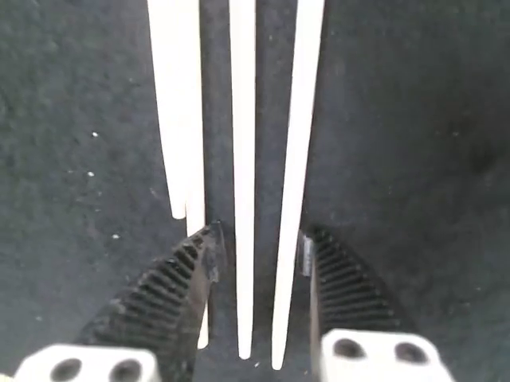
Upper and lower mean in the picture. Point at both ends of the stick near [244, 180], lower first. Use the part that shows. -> [245, 358] and [242, 0]
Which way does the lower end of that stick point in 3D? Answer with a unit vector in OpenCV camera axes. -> x=-0.01, y=0.88, z=0.47
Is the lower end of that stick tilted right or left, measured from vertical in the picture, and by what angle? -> 0 degrees
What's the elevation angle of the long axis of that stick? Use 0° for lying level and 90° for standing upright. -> 1 degree
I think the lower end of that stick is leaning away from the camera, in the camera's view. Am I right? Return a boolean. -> true
